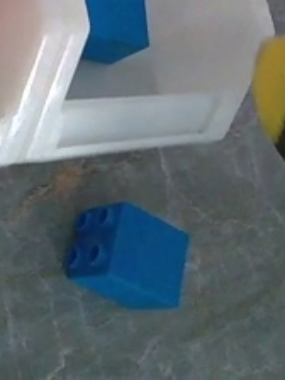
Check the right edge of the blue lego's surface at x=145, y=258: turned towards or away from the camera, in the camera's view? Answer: away
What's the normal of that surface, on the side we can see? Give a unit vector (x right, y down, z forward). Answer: [0.62, -0.13, -0.77]
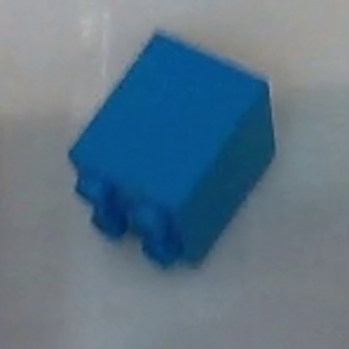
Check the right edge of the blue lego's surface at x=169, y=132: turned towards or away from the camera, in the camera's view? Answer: towards
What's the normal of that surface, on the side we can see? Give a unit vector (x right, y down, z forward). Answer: [-0.15, -0.48, -0.86]
